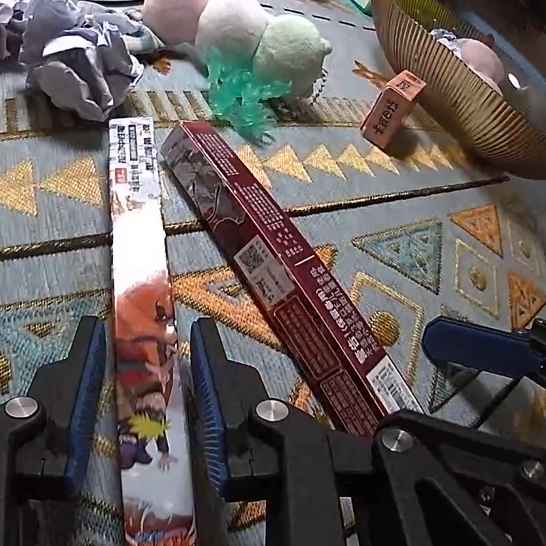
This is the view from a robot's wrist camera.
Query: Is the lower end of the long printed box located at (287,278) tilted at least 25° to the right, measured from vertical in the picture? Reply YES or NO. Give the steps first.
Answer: Ends: lower (386,434); upper (177,126)
Result: YES
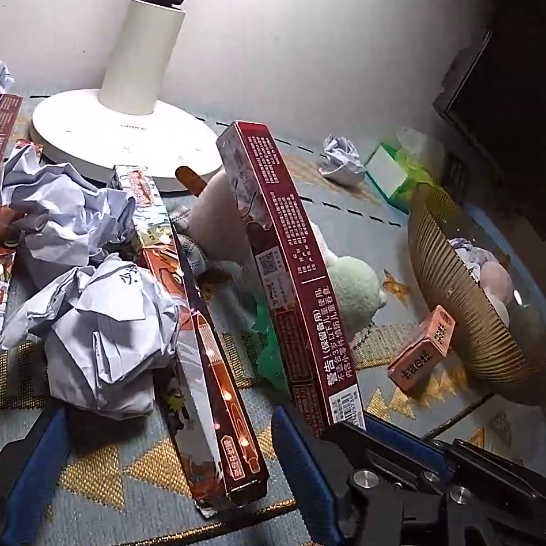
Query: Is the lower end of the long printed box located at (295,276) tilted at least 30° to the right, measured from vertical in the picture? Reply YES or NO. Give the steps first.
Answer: Ends: lower (333,437); upper (238,121)
Result: NO
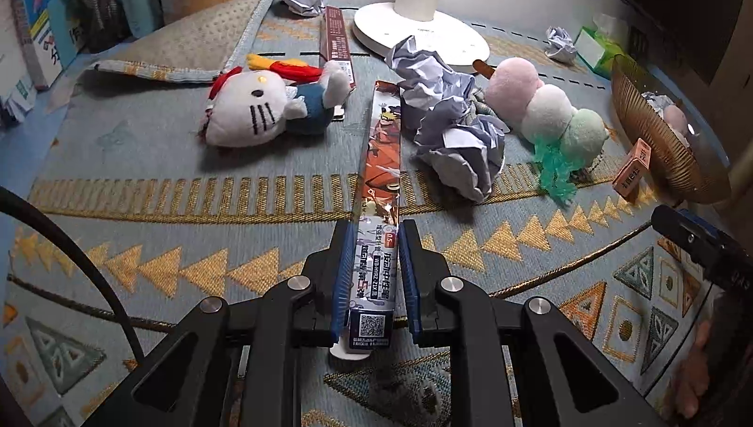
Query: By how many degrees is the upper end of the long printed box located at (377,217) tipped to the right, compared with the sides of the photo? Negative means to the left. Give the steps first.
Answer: Ends: upper (389,81); lower (364,351)
Result: 5
